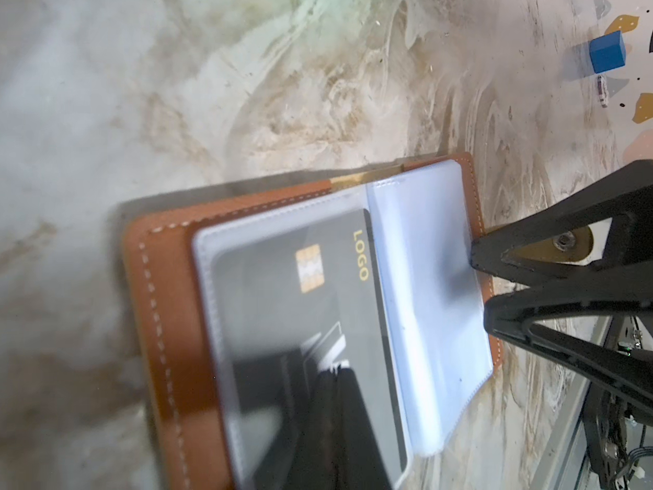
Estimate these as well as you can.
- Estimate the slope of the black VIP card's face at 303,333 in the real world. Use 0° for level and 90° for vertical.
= 2 degrees.
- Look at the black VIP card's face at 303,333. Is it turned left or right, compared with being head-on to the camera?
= Right.
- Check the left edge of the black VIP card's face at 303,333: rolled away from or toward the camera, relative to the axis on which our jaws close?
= Toward the camera.
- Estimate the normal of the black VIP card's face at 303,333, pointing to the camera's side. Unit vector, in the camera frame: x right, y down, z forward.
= x=0.68, y=0.03, z=-0.73
